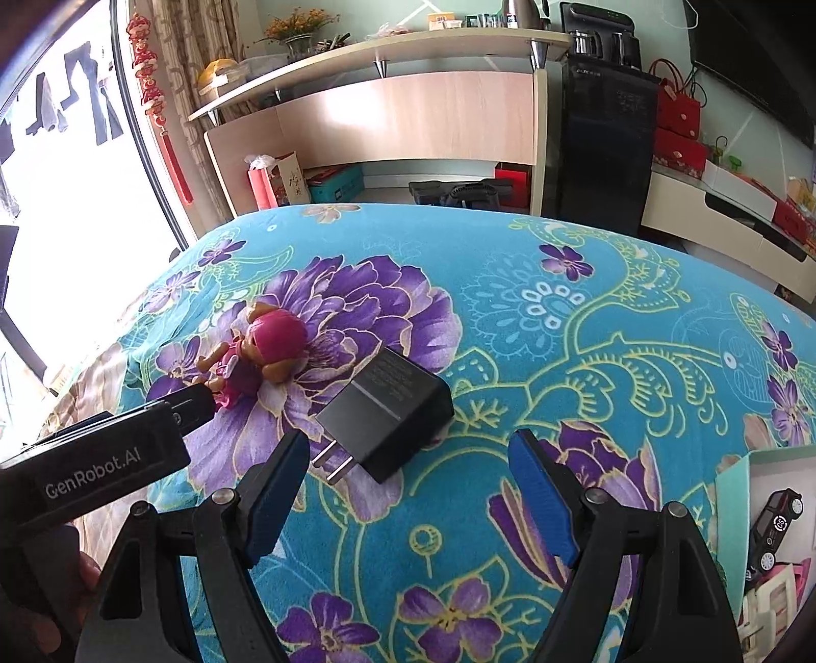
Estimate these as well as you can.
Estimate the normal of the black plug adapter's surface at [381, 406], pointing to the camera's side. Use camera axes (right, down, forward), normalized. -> x=-0.22, y=-0.65, z=-0.73
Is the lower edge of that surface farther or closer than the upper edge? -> closer
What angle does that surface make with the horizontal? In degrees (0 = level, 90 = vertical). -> 7°
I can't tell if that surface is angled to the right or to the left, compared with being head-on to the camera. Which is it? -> left
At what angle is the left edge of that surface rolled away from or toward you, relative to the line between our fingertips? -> 13° away
